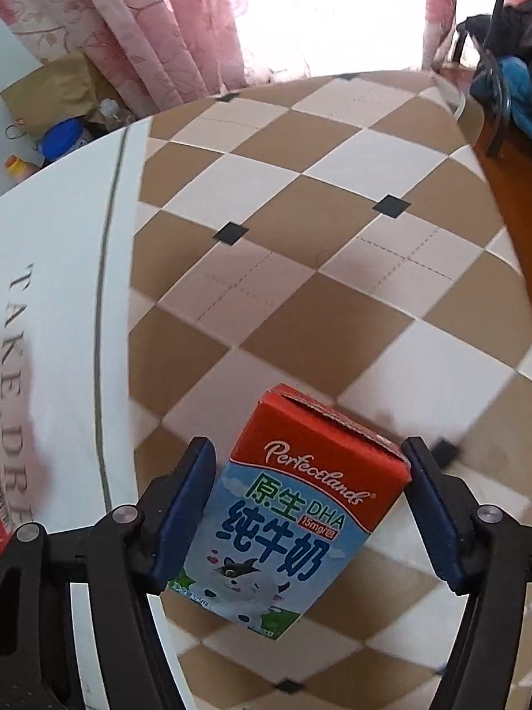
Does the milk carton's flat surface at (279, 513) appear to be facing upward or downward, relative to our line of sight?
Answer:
Downward.
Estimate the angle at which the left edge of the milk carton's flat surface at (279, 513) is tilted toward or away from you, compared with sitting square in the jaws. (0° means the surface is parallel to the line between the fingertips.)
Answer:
3° away from me.
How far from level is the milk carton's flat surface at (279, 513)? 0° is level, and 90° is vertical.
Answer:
15°.
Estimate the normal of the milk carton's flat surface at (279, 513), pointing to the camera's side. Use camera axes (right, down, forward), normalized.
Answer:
[-0.16, 0.07, -0.98]
